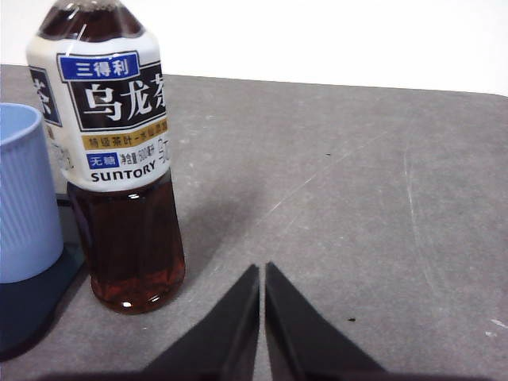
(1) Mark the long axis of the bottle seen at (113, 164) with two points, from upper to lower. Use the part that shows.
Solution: (84, 0) and (140, 313)
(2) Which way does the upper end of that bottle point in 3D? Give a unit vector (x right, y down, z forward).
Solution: [0.05, -0.84, -0.54]
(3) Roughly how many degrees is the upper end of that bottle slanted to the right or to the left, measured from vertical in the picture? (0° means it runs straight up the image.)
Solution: 10 deg left.
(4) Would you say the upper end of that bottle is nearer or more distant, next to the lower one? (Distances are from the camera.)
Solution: Nearer.
